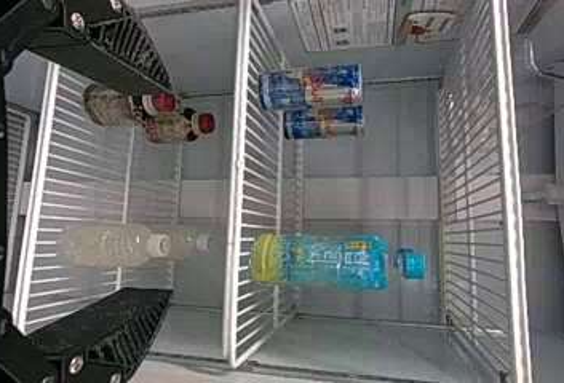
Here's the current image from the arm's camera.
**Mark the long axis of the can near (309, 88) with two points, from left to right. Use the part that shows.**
(259, 92) and (361, 83)

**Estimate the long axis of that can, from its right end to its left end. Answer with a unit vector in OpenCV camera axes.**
x=-0.96, y=0.02, z=0.29

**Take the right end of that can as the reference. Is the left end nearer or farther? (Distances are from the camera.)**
Farther

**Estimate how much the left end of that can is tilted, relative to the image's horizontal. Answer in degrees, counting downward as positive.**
5

